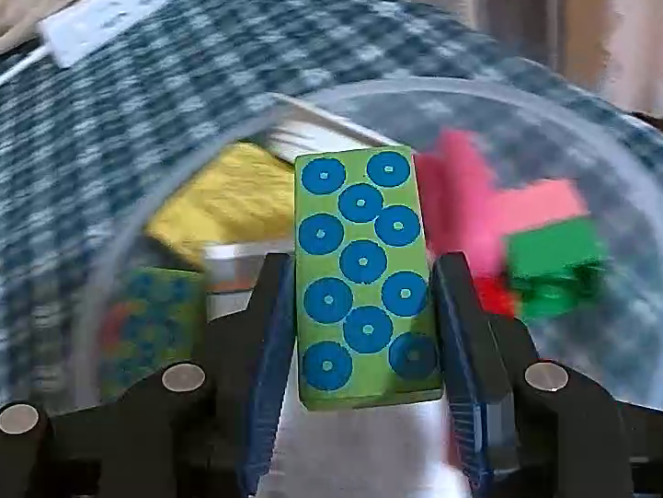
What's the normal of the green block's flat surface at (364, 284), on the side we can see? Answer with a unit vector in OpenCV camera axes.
x=-0.07, y=-0.43, z=-0.90
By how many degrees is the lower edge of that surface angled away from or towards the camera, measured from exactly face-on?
Towards the camera by 22°
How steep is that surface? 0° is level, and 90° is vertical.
18°
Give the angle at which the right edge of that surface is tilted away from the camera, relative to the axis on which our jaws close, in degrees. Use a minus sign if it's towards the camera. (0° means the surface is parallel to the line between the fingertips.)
-1
